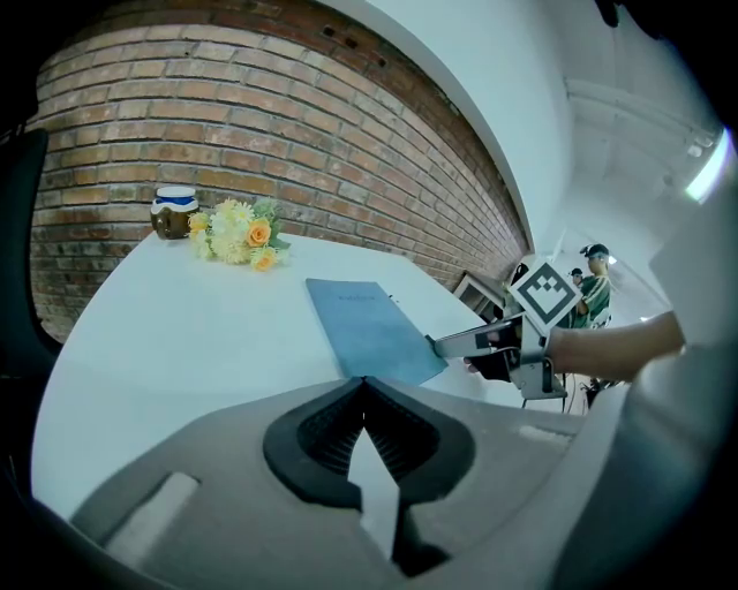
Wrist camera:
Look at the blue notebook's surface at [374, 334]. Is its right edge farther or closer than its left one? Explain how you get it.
Normal (right, down, forward): x=0.37, y=-0.78, z=-0.50
Result: Farther.
